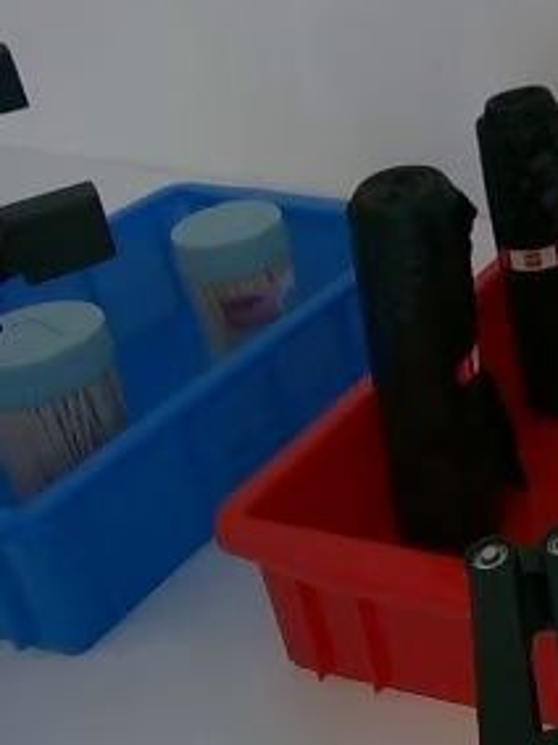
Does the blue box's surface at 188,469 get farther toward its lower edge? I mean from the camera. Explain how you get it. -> Normal (right, down, forward): (0.75, 0.25, -0.61)
Result: Yes.
